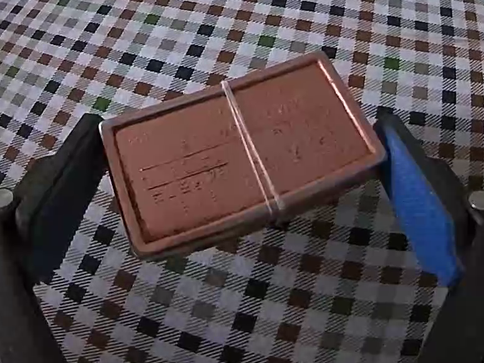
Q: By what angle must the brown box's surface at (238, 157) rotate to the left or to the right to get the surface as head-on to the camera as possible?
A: turn it 1 degree to the right
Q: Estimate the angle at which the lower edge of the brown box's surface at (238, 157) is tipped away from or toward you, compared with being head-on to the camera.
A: 20 degrees toward me
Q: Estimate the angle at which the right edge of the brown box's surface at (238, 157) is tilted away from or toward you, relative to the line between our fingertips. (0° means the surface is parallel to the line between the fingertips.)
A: 1 degree toward me
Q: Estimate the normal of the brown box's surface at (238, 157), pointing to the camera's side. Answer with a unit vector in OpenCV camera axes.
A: x=-0.01, y=-0.29, z=-0.96
